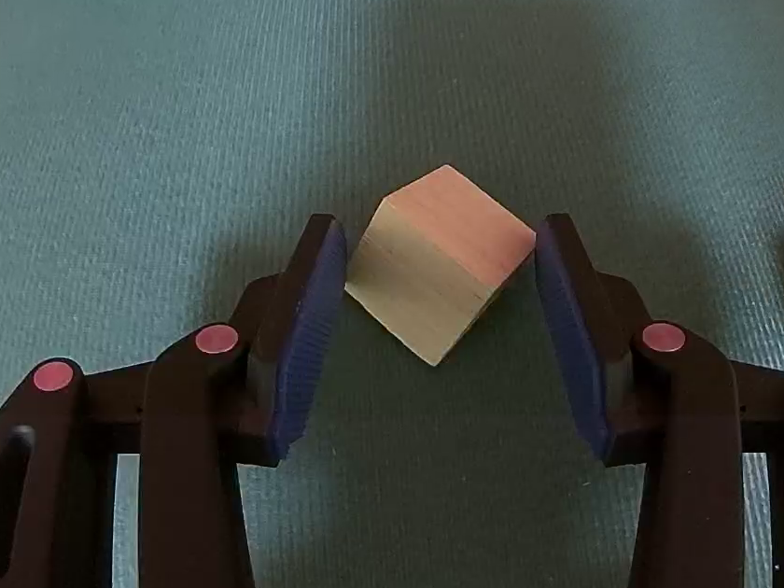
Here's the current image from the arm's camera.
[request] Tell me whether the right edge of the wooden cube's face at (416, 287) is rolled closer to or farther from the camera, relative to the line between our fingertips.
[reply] Closer to the camera
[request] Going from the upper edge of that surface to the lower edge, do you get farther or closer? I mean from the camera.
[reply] Farther
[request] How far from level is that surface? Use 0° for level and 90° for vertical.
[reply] 56 degrees
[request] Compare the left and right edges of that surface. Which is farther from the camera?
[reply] The left edge
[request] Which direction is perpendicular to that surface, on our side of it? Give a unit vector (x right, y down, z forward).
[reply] [-0.52, 0.41, -0.75]
